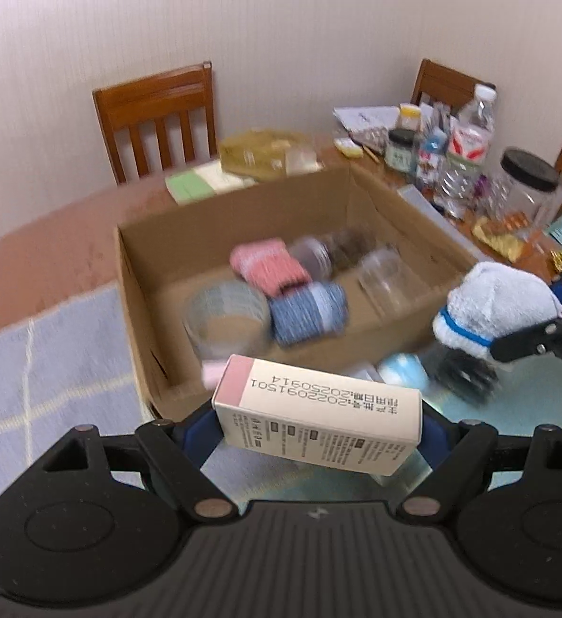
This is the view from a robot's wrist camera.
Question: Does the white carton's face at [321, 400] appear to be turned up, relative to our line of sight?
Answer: Yes.

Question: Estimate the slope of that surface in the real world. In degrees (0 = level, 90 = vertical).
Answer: 2°.

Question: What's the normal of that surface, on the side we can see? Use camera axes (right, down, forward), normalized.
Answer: [0.00, -0.64, -0.77]

